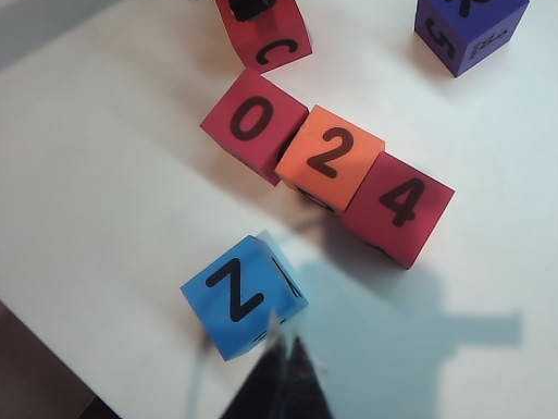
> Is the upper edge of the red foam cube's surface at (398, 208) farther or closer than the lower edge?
Farther
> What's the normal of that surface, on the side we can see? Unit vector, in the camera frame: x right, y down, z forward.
[-0.19, -0.16, -0.97]
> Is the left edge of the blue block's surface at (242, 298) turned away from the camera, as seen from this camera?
Yes
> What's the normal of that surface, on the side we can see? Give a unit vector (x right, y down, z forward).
[-0.17, -0.17, -0.97]
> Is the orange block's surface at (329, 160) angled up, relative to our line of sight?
Yes
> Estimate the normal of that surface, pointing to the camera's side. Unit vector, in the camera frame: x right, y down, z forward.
[-0.19, -0.17, -0.97]
